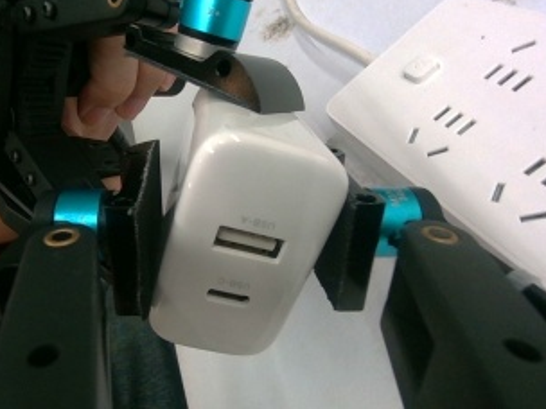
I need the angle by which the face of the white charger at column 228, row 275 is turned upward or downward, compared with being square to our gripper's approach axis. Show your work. Normal (right, down, forward): (0.08, 0.46, -0.89)
Fingers: (-0.18, -0.33, 0.92)
Result: 8 degrees down
